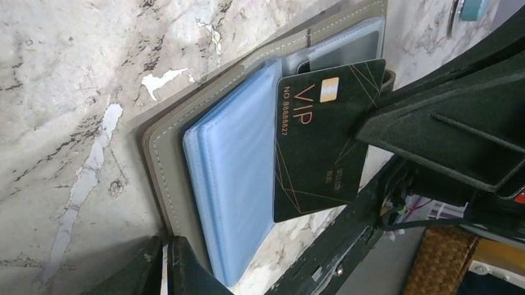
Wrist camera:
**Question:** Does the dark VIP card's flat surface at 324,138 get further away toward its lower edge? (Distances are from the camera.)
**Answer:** Yep

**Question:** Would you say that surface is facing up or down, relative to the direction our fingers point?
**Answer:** Up

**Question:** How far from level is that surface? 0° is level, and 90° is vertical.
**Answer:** 27°

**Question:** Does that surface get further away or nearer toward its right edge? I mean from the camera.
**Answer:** Further away

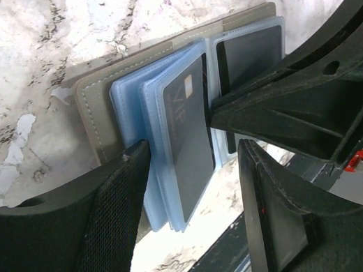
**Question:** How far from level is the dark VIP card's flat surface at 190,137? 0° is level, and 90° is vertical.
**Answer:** 18°

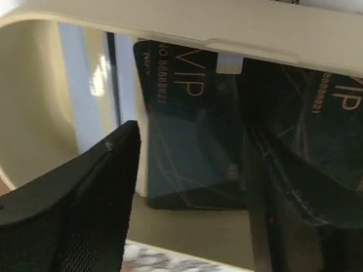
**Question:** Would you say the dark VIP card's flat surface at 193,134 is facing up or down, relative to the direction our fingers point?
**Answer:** Up

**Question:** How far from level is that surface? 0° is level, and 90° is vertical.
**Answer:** 10°

